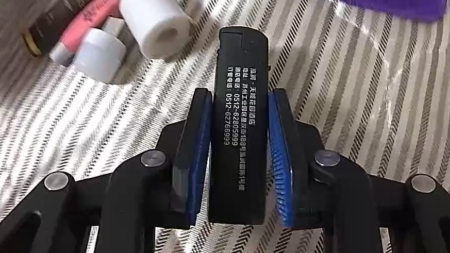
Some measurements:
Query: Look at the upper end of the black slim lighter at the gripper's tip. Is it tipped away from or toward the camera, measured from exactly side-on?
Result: away from the camera
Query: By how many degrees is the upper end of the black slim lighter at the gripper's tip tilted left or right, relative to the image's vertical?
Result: 2 degrees right
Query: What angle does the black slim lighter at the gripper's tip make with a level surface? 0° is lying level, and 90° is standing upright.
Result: 1 degree
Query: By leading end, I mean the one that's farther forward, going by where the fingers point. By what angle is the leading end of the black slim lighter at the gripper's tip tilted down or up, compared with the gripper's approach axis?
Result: 43 degrees up
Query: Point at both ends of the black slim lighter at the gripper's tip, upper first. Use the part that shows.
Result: (x=242, y=26) and (x=236, y=225)
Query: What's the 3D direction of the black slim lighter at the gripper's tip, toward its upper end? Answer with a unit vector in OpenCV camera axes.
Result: (0.04, -0.97, 0.22)
